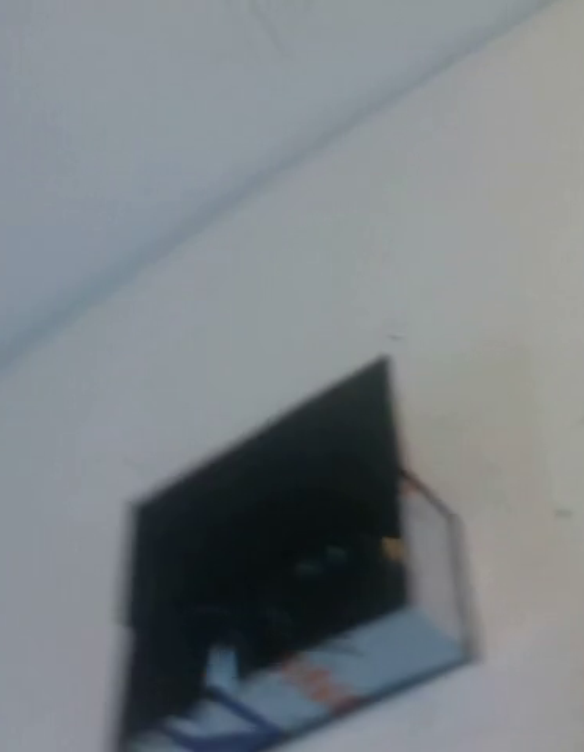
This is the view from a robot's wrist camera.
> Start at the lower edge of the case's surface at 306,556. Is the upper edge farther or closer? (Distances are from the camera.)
farther
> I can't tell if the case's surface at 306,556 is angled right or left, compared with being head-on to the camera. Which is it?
left
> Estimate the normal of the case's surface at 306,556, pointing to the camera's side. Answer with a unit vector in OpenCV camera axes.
(-0.68, -0.51, -0.52)
